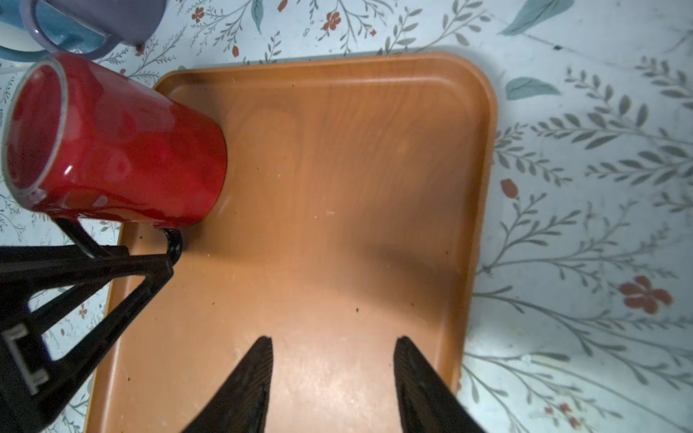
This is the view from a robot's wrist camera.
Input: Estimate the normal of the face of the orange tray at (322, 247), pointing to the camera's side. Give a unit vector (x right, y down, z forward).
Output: x=-0.32, y=-0.07, z=-0.95
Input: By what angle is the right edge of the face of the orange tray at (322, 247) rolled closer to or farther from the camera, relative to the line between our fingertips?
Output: 22° closer to the camera
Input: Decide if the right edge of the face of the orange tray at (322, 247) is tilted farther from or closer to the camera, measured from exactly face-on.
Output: Closer to the camera
